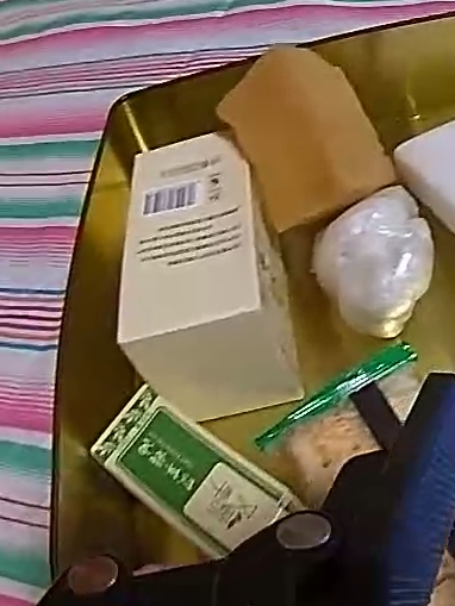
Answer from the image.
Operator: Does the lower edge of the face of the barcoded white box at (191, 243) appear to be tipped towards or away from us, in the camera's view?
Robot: Towards
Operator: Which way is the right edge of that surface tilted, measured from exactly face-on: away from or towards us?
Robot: Towards
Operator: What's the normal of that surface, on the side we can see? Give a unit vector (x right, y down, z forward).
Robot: [-0.32, -0.62, -0.72]
